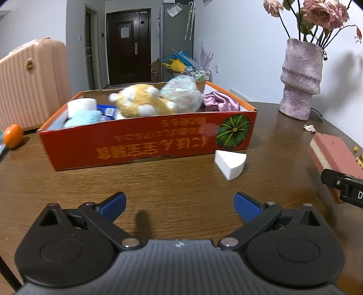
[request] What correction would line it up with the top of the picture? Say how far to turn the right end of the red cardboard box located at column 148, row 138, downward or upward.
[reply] Turn it down by 7 degrees
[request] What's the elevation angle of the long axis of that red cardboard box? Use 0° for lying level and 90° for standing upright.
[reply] 1 degree
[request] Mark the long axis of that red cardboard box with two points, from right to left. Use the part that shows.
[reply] column 258, row 127 and column 40, row 154
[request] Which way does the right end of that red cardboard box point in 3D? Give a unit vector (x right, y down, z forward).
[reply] x=0.97, y=-0.12, z=0.19
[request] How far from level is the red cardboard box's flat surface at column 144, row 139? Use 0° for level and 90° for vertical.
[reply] 87 degrees
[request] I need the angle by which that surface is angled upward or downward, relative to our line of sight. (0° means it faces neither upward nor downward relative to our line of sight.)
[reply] Down by 33 degrees
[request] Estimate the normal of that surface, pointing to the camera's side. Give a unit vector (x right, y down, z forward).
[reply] x=0.22, y=0.58, z=-0.78
